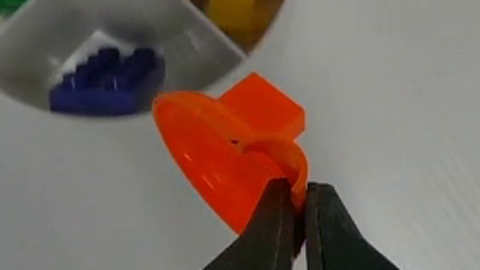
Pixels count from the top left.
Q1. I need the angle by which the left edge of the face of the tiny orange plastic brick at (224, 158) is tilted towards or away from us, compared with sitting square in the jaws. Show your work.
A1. Normal (right, down, forward): [-0.57, 0.42, -0.71]
Line between the fingertips: [1.00, 0.00, -0.10]
Result: away from us by 30°

